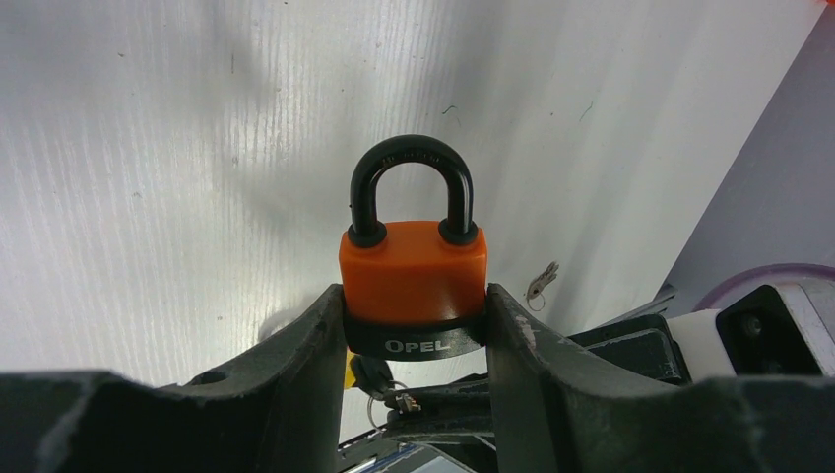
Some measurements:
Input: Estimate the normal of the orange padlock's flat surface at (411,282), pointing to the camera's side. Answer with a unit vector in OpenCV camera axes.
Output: (0.05, 0.46, -0.89)
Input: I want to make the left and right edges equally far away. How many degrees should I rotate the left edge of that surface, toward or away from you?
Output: turn it 3 degrees away from me
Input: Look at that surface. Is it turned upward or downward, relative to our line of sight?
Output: downward
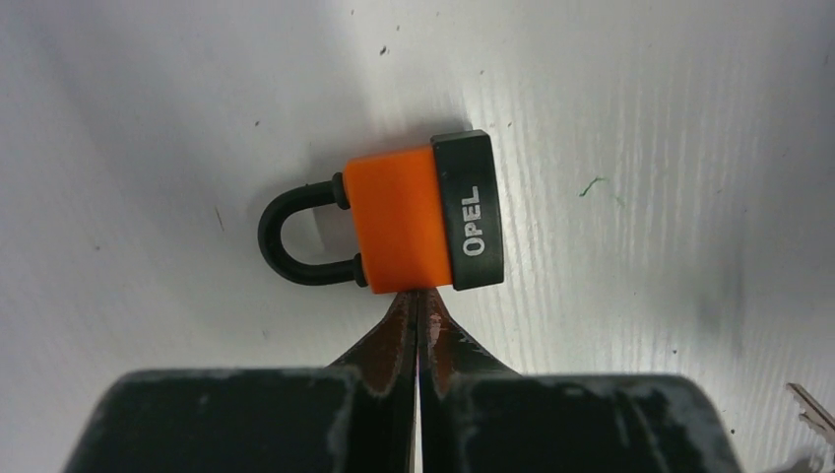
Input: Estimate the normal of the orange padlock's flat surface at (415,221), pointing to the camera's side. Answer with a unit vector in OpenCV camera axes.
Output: (-0.01, 0.26, -0.97)
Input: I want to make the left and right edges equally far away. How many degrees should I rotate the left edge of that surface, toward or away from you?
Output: turn it 1 degree toward me
